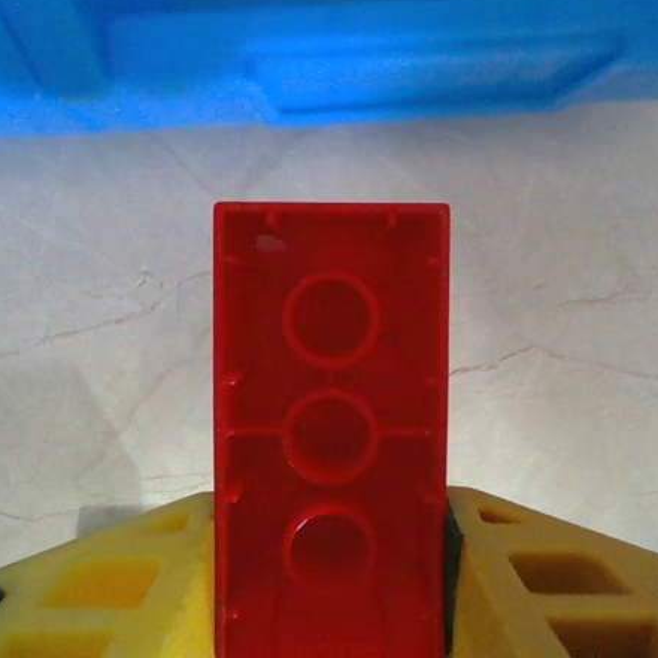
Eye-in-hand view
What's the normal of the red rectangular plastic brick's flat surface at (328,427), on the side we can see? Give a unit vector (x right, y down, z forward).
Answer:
[-0.04, 0.03, -1.00]
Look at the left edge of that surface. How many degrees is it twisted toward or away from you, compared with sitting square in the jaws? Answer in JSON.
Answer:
{"direction": "away", "degrees": 2}
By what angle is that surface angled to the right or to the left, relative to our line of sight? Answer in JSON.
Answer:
{"direction": "left", "degrees": 2}
